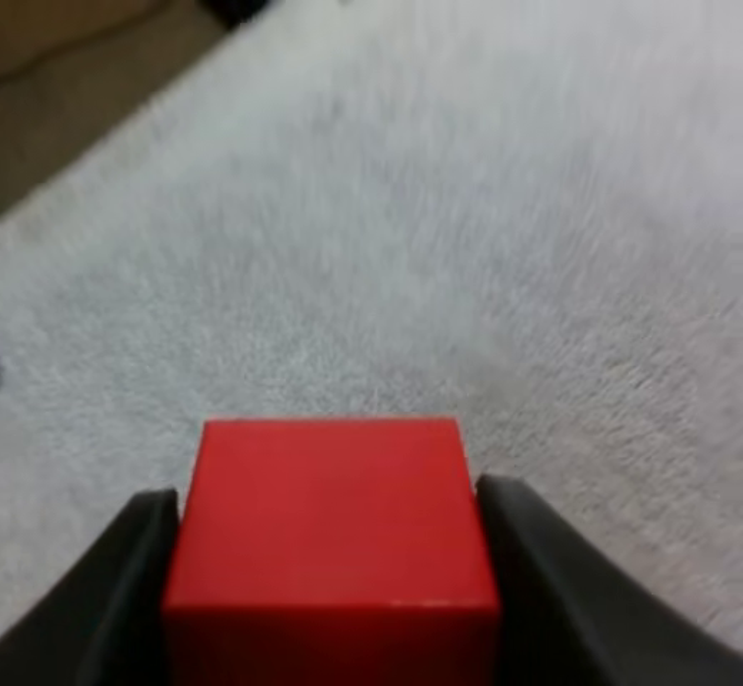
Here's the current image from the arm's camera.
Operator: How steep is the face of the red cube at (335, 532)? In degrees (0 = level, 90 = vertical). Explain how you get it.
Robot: Normal (right, down, forward): [0.03, -0.90, -0.44]
Up: [-0.10, -0.37, -0.92]
Result: 42 deg
